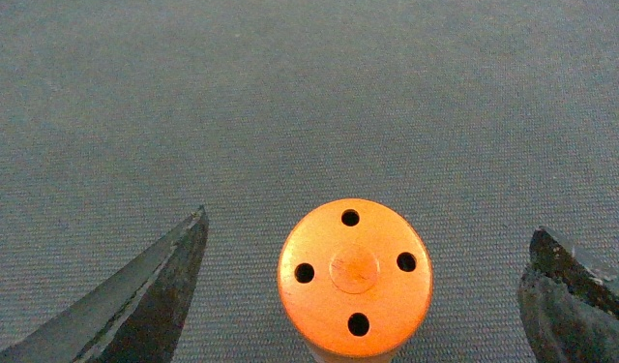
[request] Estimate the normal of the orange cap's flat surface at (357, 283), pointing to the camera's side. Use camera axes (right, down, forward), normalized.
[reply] [-0.02, -0.54, -0.84]
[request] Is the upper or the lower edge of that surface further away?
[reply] Upper.
